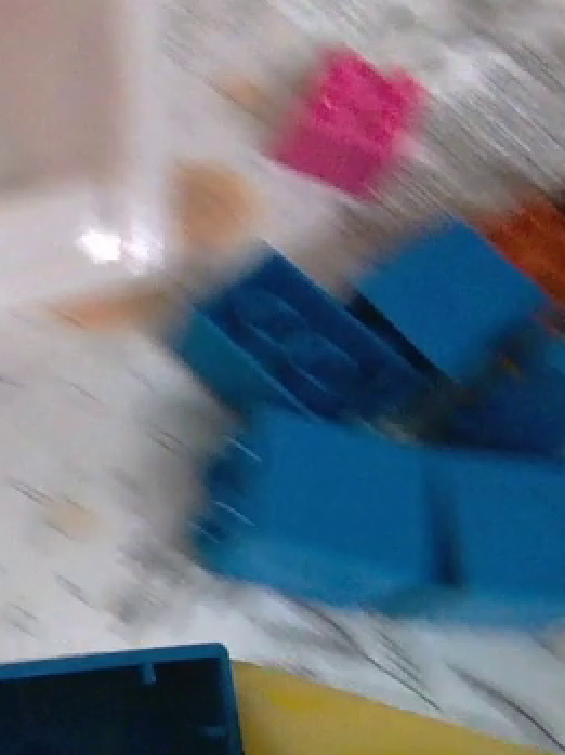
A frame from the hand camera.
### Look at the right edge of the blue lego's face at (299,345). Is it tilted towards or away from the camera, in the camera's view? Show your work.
Normal (right, down, forward): [0.34, -0.38, -0.86]
Result: away from the camera

